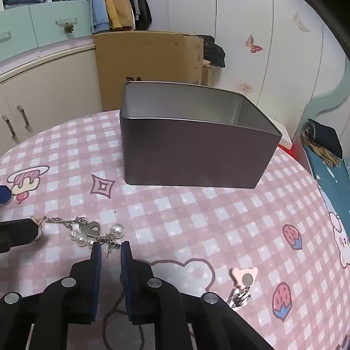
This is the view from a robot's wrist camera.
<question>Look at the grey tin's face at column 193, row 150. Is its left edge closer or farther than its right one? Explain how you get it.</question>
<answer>Normal (right, down, forward): x=0.13, y=0.70, z=-0.70
Result: Closer</answer>
